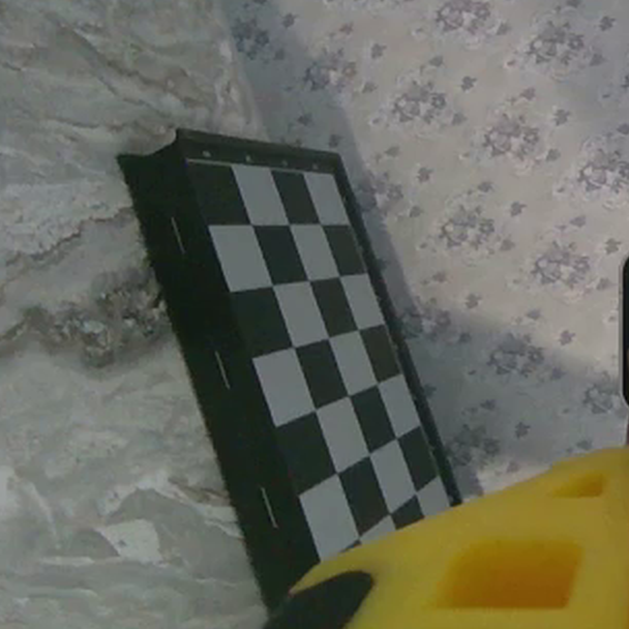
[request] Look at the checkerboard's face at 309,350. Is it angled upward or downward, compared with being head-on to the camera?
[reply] up
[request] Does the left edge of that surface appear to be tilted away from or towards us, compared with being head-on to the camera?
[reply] towards
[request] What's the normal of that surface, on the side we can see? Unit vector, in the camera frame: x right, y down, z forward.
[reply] x=0.79, y=-0.32, z=-0.51
